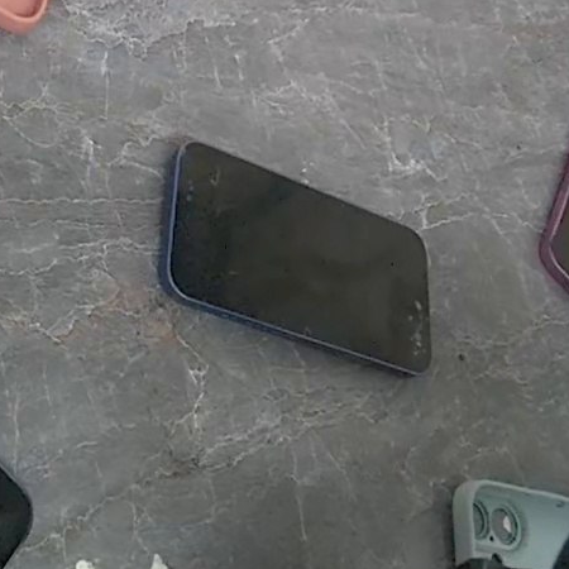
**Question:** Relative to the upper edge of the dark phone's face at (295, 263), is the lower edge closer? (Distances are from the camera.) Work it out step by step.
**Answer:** Normal (right, down, forward): (0.62, -0.26, -0.74)
Result: Yes

